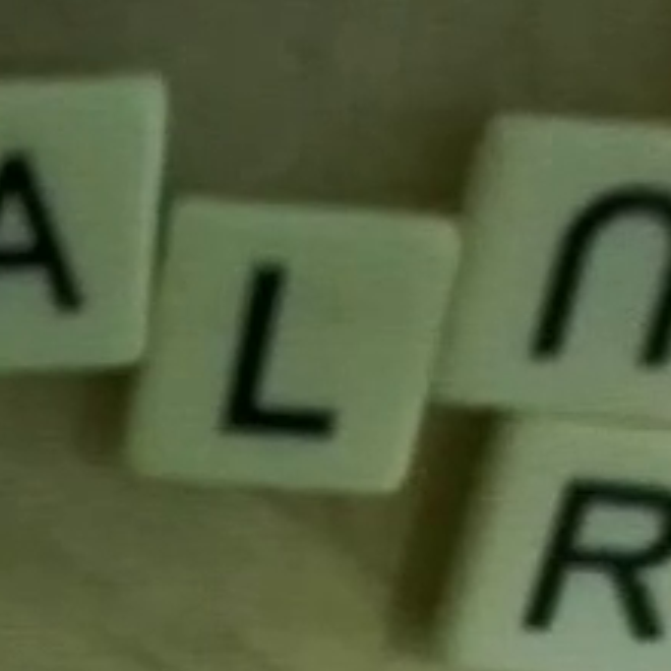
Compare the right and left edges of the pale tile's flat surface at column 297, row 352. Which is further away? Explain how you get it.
Normal (right, down, forward): x=0.26, y=0.26, z=-0.93
Result: right
